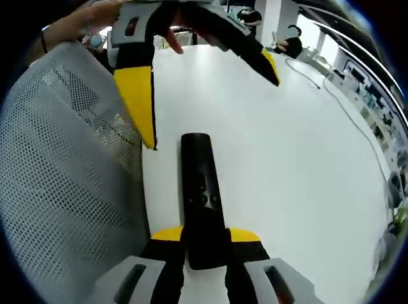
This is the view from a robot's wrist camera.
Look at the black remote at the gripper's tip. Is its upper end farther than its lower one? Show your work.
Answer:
Ends: upper (194,133); lower (209,268)
Axis, lower to upper (right, down, forward): x=-0.11, y=-0.84, z=0.53
Result: yes
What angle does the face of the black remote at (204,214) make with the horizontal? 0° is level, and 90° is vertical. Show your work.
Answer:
Normal (right, down, forward): x=0.00, y=-0.52, z=-0.85
Up: x=0.01, y=-0.56, z=-0.83
Result: 2°
